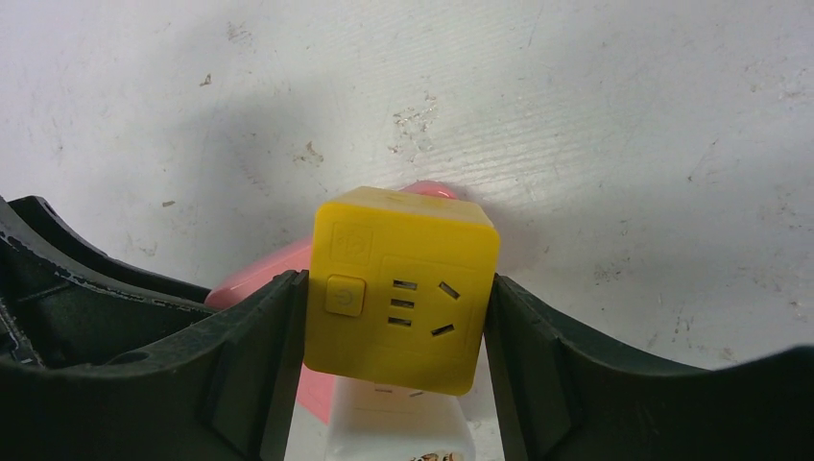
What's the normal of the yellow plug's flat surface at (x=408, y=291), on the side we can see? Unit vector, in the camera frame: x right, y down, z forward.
(-0.08, 0.17, -0.98)
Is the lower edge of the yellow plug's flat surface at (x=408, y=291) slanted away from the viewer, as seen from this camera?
yep
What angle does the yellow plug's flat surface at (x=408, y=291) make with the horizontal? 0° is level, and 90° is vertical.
16 deg
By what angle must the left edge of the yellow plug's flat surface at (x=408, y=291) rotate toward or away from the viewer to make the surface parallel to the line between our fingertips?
turn it toward the viewer by 5 deg
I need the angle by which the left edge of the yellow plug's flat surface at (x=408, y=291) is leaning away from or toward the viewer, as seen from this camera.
away by 5 deg
